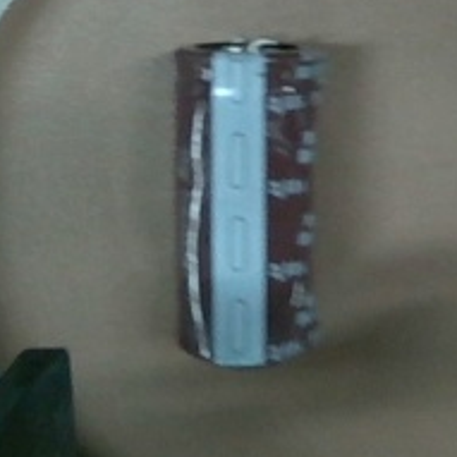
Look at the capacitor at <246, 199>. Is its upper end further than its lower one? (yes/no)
No.
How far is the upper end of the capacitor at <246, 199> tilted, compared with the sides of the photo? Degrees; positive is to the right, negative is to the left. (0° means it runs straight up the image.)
2
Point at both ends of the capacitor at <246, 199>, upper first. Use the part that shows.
<251, 39> and <240, 367>
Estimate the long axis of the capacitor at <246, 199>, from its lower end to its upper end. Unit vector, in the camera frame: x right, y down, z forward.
[0.02, -0.96, -0.28]
